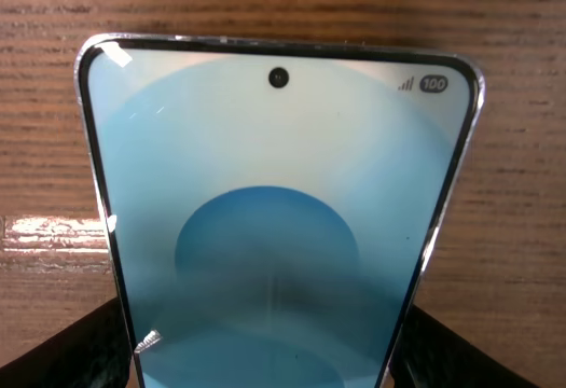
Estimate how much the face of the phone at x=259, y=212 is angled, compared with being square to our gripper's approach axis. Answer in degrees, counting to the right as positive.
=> 0
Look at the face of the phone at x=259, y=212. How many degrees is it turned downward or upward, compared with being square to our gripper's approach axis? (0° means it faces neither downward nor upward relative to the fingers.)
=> 1 degree down.
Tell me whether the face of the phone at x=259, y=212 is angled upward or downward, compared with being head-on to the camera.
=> Down.
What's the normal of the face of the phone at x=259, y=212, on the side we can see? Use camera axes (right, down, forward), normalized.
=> [0.04, 0.45, -0.89]
